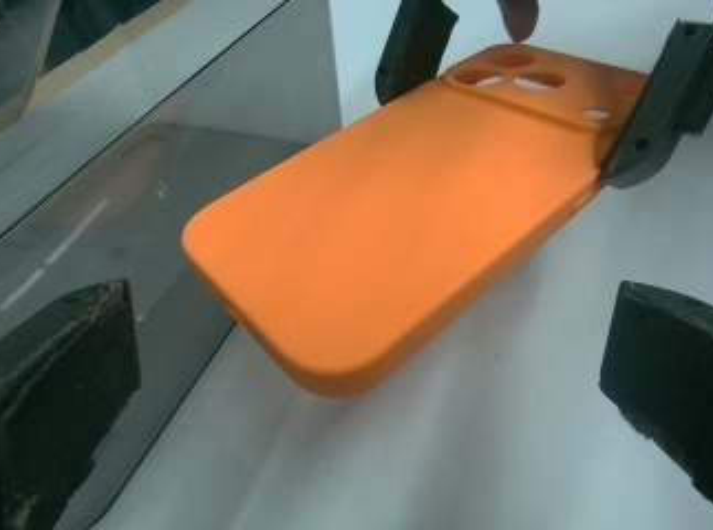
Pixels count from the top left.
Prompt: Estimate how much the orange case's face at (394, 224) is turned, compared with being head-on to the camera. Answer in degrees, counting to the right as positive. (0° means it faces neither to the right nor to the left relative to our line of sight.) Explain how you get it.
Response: Normal (right, down, forward): [-0.11, -0.67, -0.73]
Result: -5

